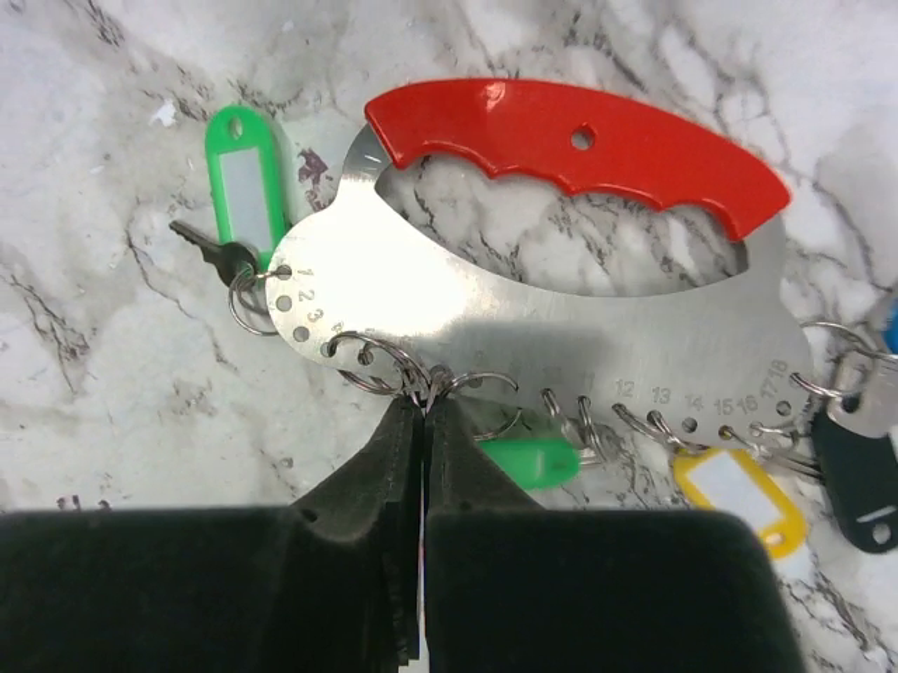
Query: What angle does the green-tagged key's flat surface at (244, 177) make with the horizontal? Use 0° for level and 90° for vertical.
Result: 5 deg
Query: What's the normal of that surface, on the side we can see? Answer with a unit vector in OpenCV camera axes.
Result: x=0.00, y=0.21, z=-0.98
